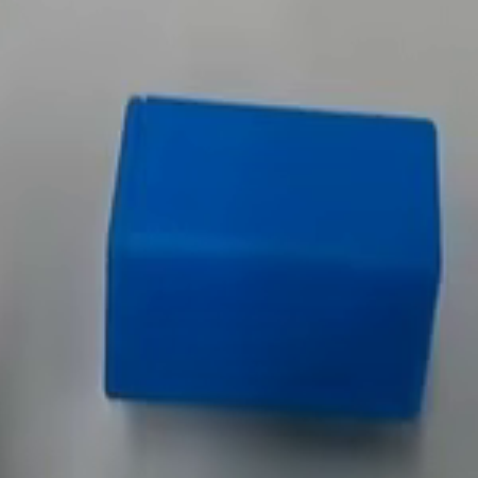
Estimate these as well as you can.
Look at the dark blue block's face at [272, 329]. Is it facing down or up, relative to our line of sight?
Down
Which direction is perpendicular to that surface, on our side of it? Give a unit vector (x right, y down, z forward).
x=-0.04, y=0.51, z=-0.86
